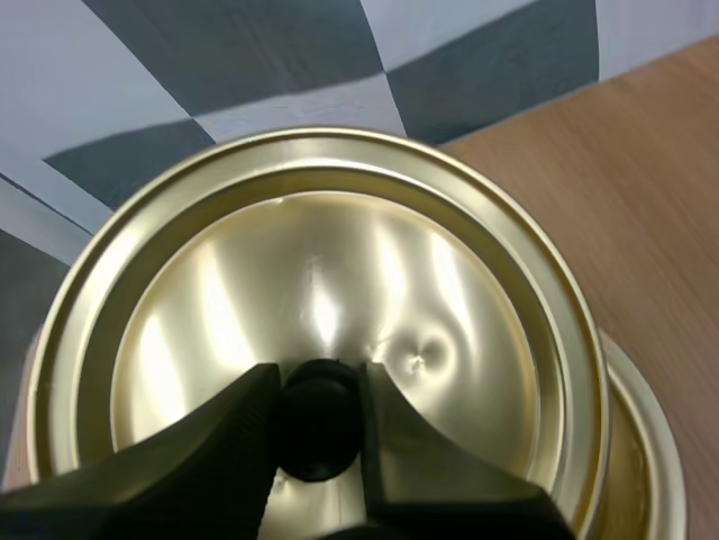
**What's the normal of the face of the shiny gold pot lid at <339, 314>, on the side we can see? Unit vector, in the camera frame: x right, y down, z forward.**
x=-0.02, y=-0.16, z=-0.99

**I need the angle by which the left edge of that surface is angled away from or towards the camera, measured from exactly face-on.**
away by 4°

